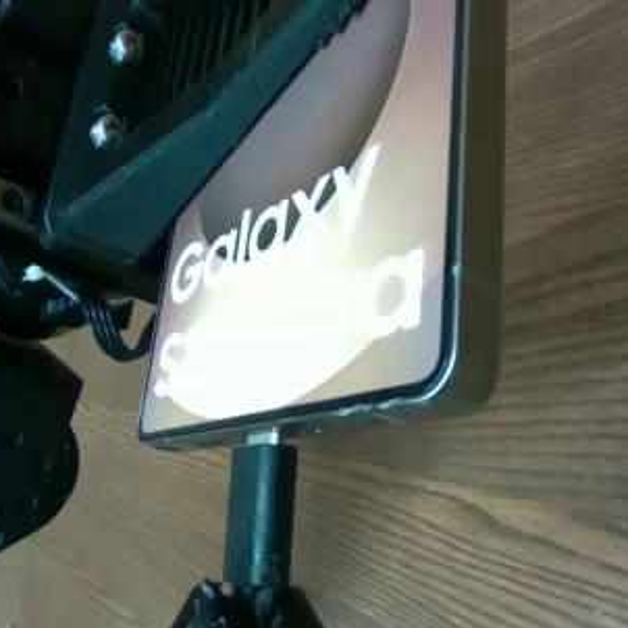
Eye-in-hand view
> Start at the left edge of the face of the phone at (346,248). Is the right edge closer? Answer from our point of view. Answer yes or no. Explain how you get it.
Normal (right, down, forward): [-0.76, -0.30, -0.58]
Result: Yes
